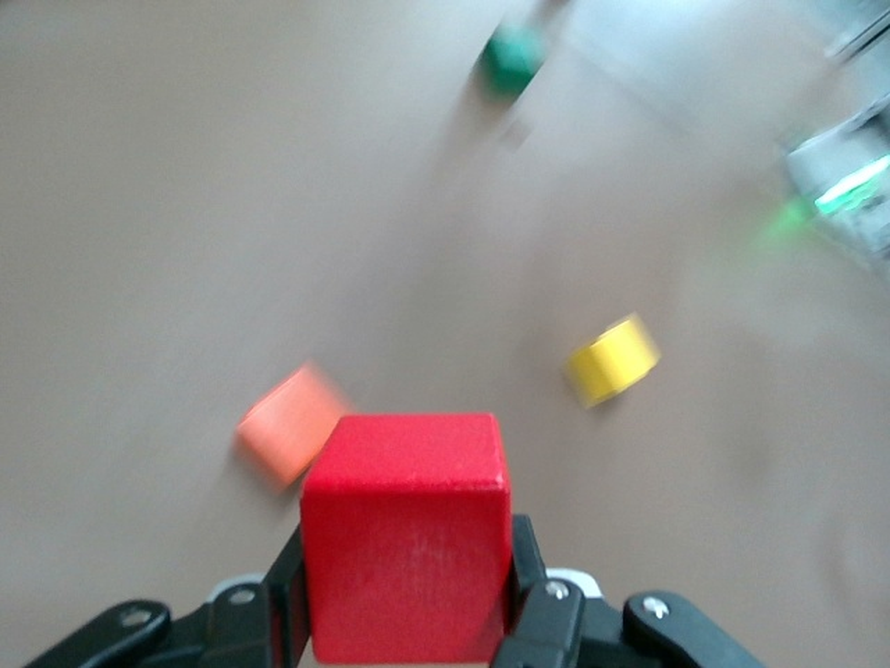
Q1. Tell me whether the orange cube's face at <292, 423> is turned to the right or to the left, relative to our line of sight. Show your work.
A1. Normal (right, down, forward): x=0.41, y=-0.41, z=-0.82
Result: to the right

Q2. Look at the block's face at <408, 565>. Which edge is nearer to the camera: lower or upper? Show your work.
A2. Normal (right, down, forward): x=-0.03, y=0.14, z=-0.99
Result: the upper edge

